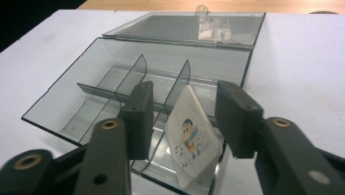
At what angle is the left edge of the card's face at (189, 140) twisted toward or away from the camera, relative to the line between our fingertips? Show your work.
Normal (right, down, forward): x=-0.89, y=-0.07, z=-0.45
Line between the fingertips: x=1.00, y=0.01, z=0.01
Result: away by 63°
